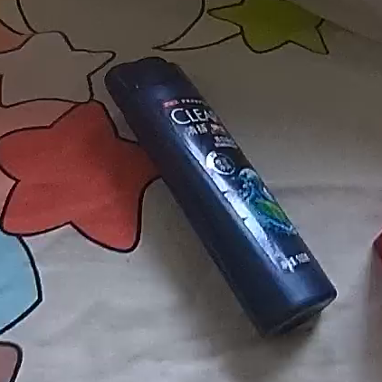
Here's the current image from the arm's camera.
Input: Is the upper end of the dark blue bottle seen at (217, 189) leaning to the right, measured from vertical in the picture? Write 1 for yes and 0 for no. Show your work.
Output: Ends: upper (130, 56); lower (301, 324)
Result: 0
